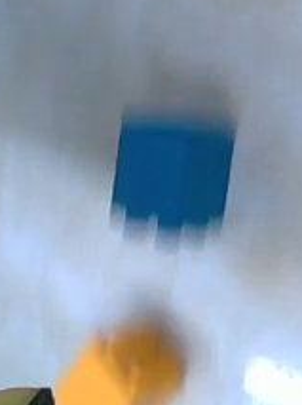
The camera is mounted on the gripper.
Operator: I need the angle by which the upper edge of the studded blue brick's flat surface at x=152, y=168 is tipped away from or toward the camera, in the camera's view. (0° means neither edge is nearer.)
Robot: 0°
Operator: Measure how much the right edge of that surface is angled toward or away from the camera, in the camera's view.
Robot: 38° toward
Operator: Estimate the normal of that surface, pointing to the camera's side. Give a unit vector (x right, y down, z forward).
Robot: (-0.62, 0.04, -0.78)
